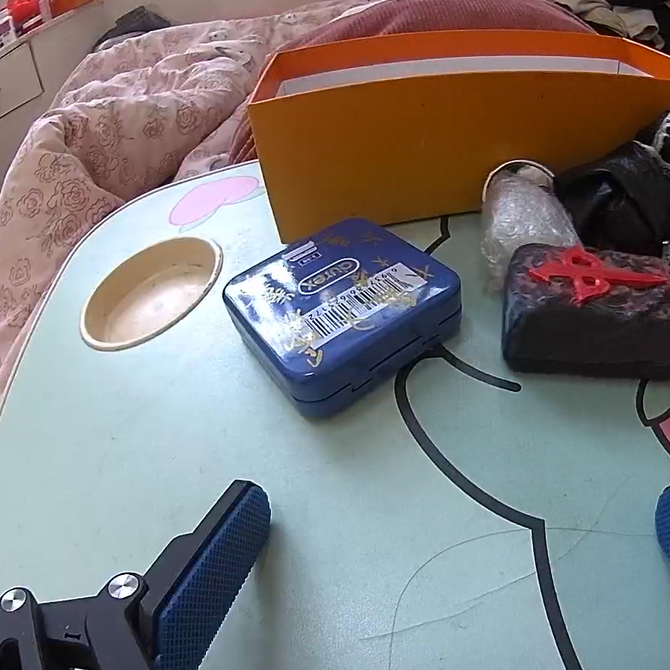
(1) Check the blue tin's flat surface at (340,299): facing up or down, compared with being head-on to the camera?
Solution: up
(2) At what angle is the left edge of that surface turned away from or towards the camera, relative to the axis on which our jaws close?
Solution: 0°
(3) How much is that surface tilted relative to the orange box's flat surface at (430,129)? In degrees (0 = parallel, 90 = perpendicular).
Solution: 89°
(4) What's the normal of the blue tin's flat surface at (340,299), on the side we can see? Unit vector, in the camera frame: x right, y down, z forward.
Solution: (-0.20, -0.67, -0.72)
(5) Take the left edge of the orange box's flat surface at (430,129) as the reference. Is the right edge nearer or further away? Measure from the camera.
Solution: further away
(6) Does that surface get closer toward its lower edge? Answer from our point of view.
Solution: no
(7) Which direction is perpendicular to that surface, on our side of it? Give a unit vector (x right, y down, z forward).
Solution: (0.07, 0.71, -0.70)
